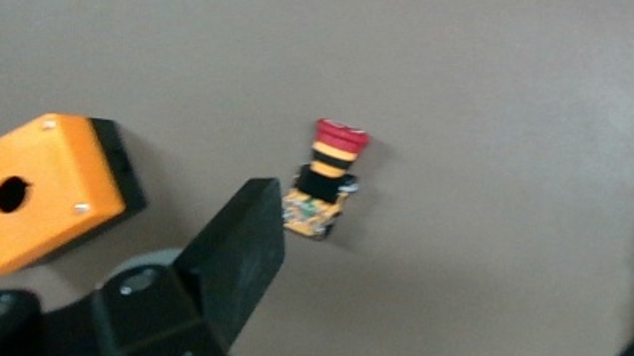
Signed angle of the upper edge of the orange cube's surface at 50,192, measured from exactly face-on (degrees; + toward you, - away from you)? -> -1
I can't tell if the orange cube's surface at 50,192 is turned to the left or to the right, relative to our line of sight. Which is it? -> Left
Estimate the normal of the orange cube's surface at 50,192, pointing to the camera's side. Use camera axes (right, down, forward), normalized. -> x=-0.26, y=0.01, z=-0.97
